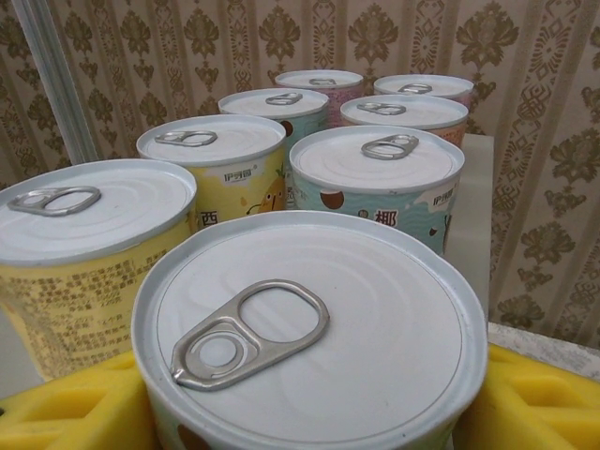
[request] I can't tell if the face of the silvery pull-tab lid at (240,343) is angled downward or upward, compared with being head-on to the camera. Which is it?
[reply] Up.
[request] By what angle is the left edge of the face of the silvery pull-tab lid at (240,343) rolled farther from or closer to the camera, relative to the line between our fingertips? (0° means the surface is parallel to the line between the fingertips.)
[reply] 1° closer.
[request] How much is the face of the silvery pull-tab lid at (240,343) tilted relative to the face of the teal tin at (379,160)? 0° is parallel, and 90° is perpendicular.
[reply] 3°.
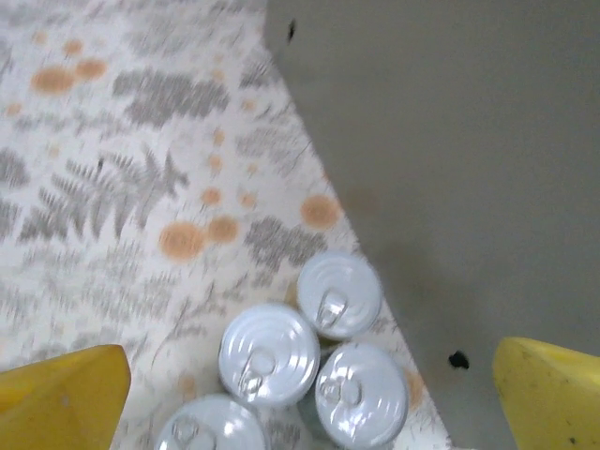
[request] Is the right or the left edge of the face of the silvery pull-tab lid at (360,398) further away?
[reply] Right.
